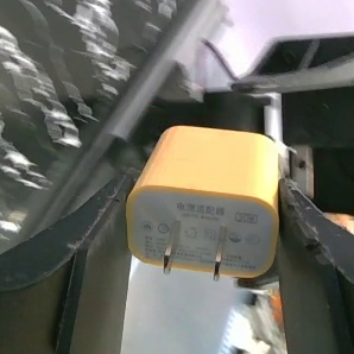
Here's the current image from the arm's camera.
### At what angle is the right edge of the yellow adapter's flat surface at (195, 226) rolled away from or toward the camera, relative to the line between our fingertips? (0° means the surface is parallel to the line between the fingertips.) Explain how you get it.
Normal (right, down, forward): [-0.17, 0.47, -0.87]
Line between the fingertips: [1.00, 0.02, -0.07]
Result: 6° toward the camera

